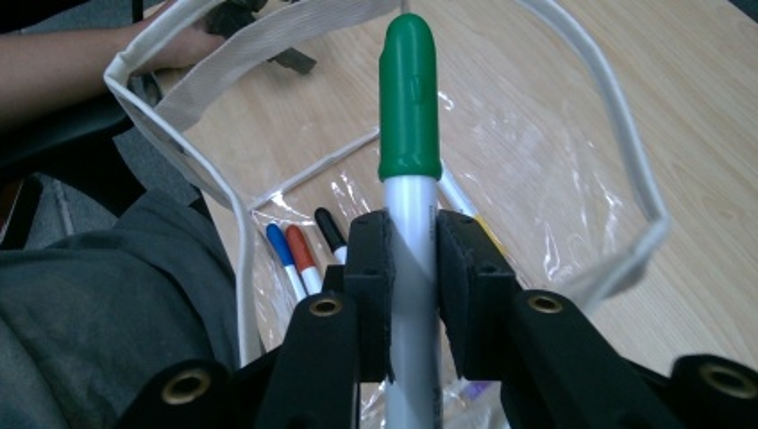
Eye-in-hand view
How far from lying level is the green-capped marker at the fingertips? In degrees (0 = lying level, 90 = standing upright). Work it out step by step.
Ends: upper x=406, y=13; lower x=413, y=180
Axis, lower to upper (right, down, forward): [-0.03, -0.99, 0.13]
Up: [-0.07, -0.34, -0.94]
Result: 12 degrees
